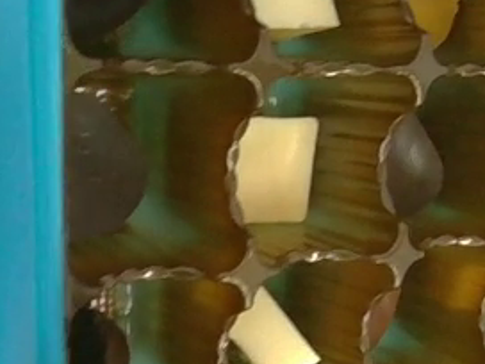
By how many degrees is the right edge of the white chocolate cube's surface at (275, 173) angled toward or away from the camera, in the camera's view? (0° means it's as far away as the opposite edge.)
30° away from the camera
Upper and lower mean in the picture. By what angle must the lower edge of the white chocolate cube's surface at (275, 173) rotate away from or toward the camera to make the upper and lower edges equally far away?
Turn it 2° toward the camera
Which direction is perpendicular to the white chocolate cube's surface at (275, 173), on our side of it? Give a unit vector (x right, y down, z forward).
(0.46, 0.04, -0.89)
